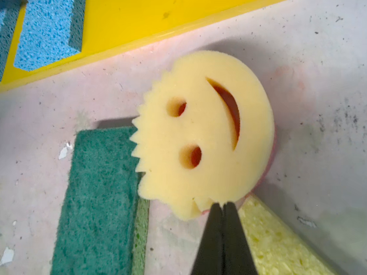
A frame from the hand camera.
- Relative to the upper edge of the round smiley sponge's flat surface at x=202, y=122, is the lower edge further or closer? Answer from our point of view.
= Closer.
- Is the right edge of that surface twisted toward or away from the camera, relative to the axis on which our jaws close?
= Toward.
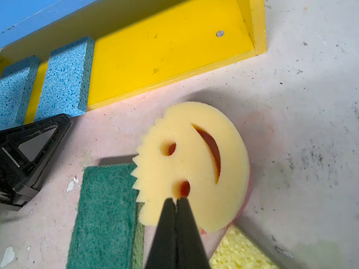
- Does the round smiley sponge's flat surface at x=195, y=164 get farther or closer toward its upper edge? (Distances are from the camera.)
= Farther.
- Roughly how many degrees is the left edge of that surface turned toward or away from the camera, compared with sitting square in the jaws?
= 23° away.
